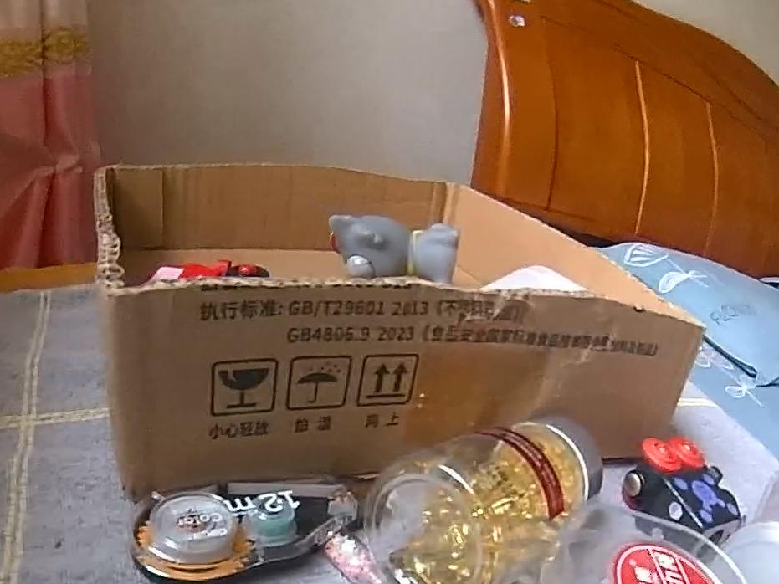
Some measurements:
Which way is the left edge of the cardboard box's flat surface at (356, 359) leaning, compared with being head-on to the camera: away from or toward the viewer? Toward
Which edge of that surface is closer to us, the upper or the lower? The upper edge
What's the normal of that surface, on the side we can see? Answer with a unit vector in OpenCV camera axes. x=0.42, y=0.37, z=-0.83
